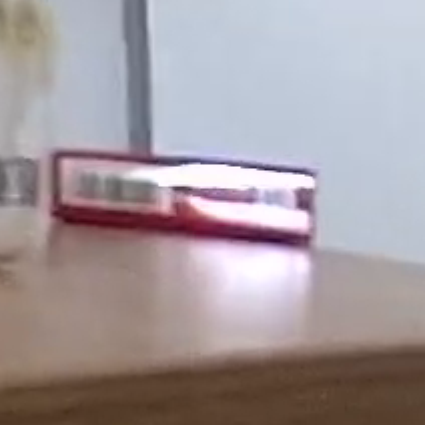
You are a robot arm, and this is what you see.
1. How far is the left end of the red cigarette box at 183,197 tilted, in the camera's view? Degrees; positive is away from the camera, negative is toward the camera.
8
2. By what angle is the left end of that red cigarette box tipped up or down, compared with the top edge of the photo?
Up by 5°
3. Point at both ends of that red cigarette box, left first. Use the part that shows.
47,186 and 317,211
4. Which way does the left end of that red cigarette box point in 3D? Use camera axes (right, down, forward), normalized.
x=-0.99, y=-0.06, z=0.12
